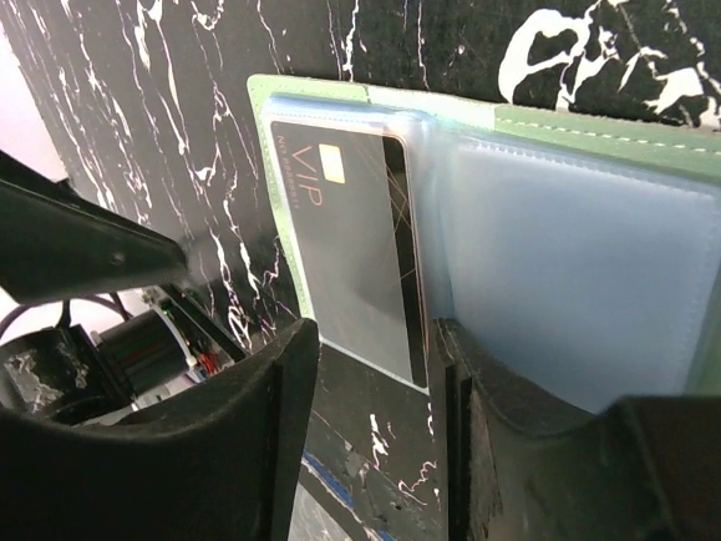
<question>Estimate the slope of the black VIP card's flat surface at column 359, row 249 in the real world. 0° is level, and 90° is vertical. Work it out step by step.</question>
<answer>Normal (right, down, forward): (-0.70, 0.45, -0.55)
Up: (-0.75, 0.42, -0.51)
Result: 4°</answer>
